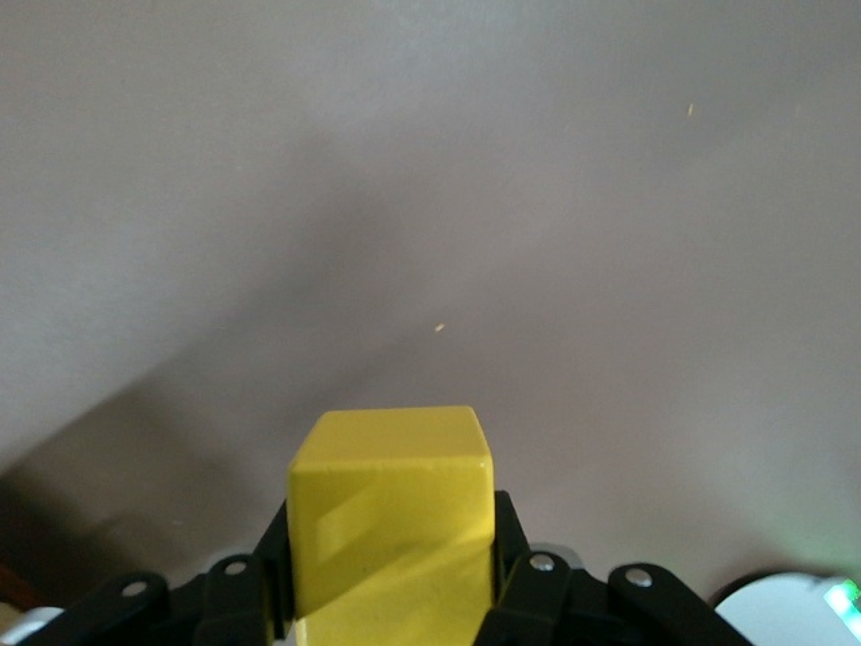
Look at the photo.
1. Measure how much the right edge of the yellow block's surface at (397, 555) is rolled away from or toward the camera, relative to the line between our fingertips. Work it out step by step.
Normal (right, down, forward): x=0.02, y=0.01, z=-1.00
Line between the fingertips: x=1.00, y=-0.01, z=0.00
Result: 1 degree away
